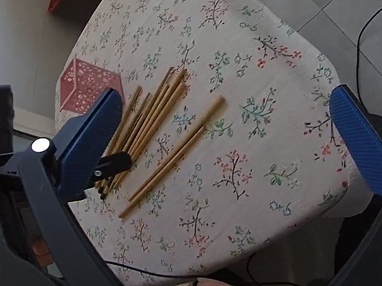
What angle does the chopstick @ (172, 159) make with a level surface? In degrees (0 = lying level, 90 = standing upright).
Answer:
0°
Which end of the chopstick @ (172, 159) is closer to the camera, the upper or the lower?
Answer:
the upper end
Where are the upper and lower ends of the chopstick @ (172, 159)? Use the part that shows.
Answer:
(223, 97) and (118, 216)
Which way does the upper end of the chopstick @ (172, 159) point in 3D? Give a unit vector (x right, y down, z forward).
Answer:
x=0.56, y=-0.68, z=-0.47
